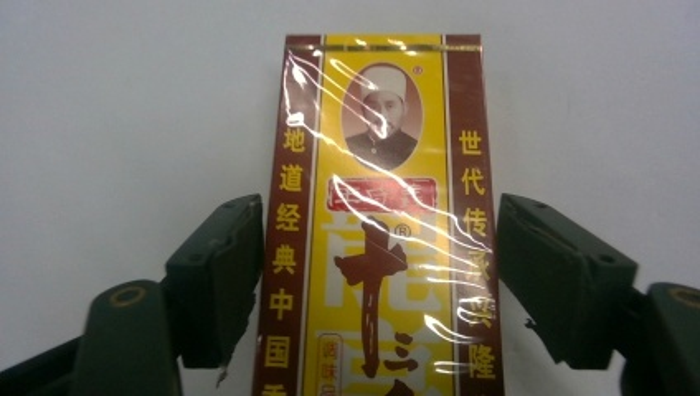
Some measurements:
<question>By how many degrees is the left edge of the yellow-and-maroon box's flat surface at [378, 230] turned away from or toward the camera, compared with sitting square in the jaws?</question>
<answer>away from the camera by 3 deg</answer>
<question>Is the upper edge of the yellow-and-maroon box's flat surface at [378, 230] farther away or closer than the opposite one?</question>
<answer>farther away</answer>
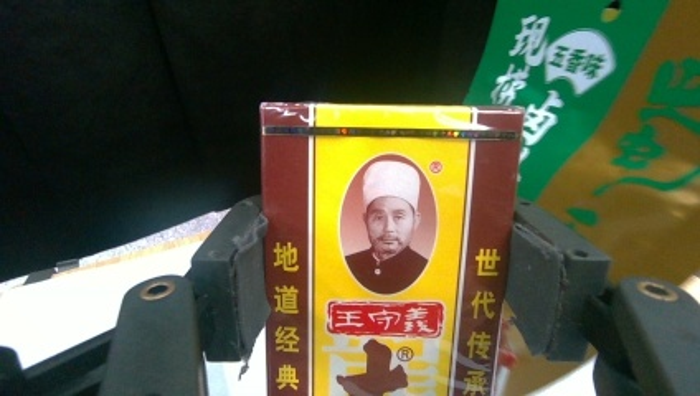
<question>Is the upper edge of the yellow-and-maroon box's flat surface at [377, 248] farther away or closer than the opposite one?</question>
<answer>closer</answer>
